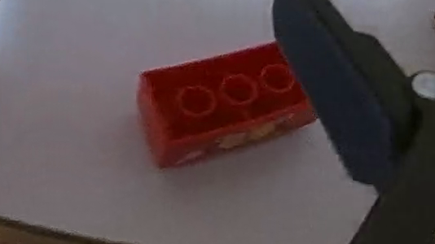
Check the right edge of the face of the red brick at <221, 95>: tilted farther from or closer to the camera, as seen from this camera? farther
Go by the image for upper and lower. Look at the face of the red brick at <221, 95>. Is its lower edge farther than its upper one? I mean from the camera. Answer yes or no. no
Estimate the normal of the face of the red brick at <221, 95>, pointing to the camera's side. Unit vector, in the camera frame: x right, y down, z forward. (0.24, -0.42, -0.88)
